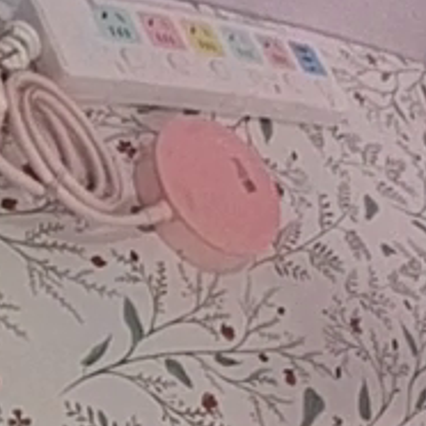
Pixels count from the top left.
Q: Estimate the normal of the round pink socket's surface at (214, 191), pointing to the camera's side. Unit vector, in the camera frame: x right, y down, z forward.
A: [0.59, -0.46, -0.66]
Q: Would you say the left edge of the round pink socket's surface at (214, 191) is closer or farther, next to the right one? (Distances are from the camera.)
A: Closer.
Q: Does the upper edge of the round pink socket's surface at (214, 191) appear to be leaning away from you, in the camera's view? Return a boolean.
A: True
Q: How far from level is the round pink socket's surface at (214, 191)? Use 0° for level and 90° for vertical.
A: 3 degrees.
